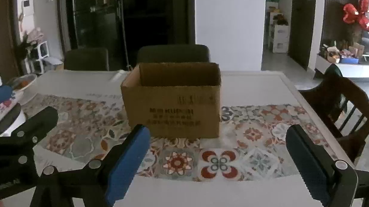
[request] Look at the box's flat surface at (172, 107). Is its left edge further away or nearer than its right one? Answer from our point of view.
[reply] further away
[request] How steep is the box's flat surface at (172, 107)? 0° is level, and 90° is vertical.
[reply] 89 degrees
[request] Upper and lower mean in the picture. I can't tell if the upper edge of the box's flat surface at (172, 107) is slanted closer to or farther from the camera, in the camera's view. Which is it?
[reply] closer
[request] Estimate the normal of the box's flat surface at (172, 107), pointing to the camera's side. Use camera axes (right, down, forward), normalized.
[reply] (-0.12, 0.56, -0.82)
